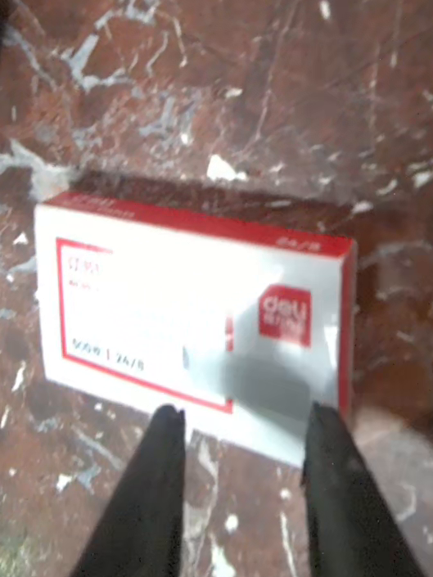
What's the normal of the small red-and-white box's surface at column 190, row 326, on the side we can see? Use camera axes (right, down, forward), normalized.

(-0.48, 0.38, -0.80)

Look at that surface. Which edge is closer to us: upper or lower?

upper

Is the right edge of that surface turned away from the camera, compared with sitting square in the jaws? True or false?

false

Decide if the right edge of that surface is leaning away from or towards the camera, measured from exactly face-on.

towards

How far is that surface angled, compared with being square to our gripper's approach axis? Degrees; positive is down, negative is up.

-18

